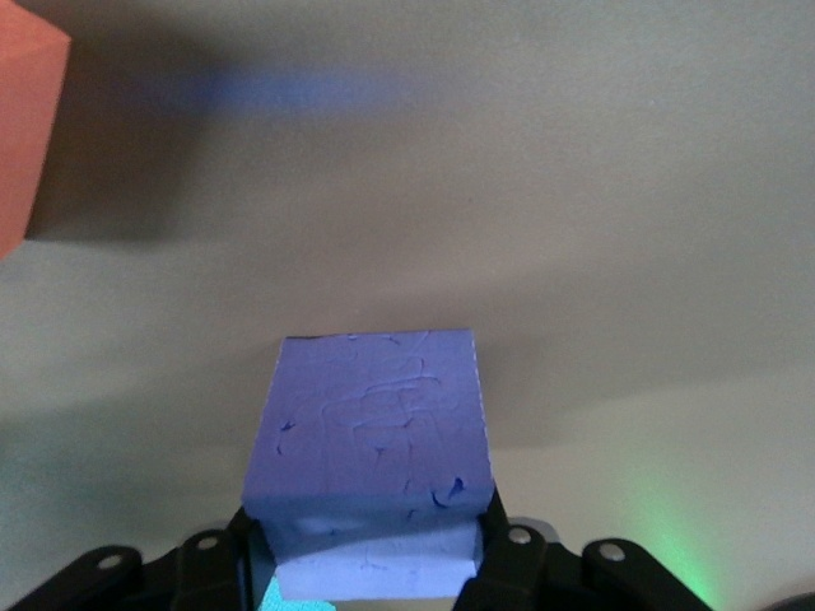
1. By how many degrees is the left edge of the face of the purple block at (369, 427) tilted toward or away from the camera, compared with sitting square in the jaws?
away by 1°
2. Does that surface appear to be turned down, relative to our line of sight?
no
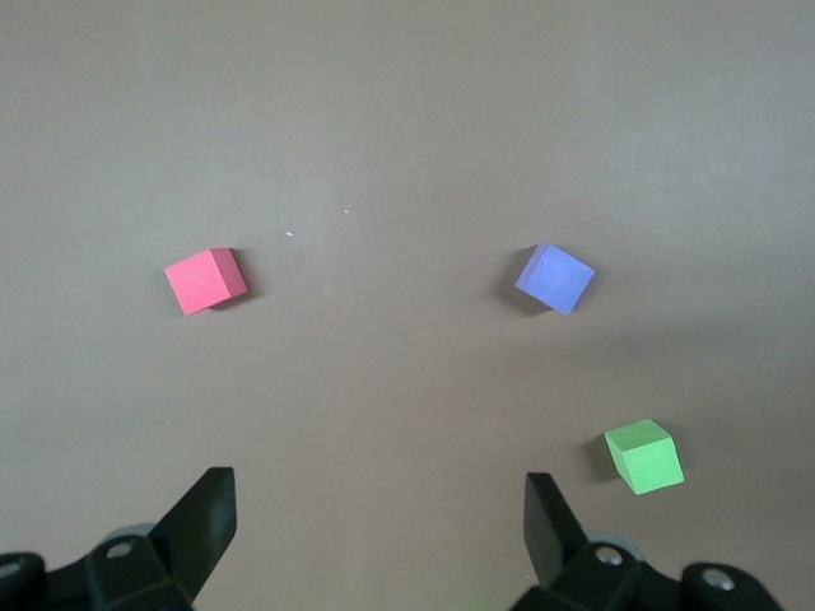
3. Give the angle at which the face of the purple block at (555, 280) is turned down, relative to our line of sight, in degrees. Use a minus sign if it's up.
4
